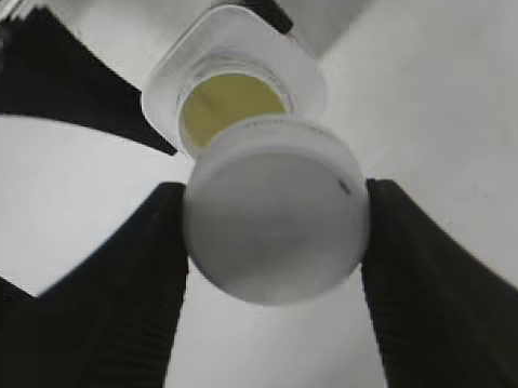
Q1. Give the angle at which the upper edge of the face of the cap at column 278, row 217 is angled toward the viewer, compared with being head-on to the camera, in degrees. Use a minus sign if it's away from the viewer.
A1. 29

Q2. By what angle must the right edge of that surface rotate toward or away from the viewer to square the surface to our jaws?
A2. turn it 2° away from the viewer

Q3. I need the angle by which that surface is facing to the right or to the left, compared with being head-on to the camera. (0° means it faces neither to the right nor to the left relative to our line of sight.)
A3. 0°

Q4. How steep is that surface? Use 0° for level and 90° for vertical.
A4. 3°

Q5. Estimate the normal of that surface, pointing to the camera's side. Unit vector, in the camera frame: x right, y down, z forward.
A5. (-0.04, 0.45, -0.89)

